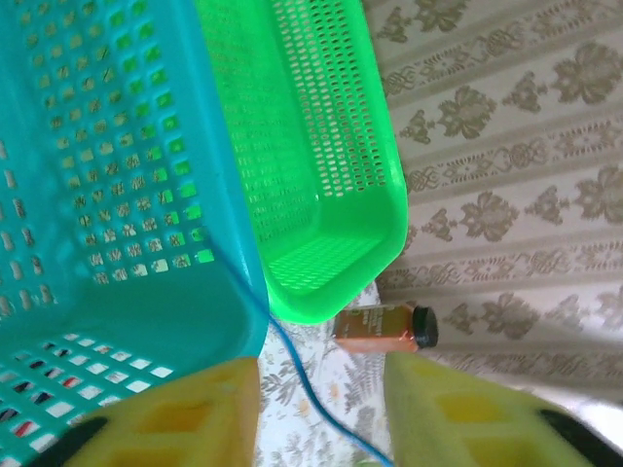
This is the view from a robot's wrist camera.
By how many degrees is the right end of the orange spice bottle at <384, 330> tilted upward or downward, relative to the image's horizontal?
4° upward
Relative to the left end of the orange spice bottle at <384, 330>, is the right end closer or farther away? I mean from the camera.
closer
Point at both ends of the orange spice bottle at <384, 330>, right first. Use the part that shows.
<437, 326> and <333, 333>
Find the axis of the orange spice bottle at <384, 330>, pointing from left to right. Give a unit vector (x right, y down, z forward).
x=0.84, y=-0.19, z=-0.51
